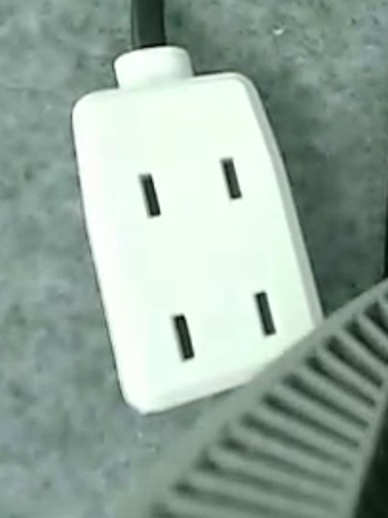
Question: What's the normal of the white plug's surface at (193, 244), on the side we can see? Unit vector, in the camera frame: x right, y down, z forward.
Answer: x=-0.09, y=-0.09, z=-0.99

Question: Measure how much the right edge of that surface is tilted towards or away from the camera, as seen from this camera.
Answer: Towards the camera by 5 deg

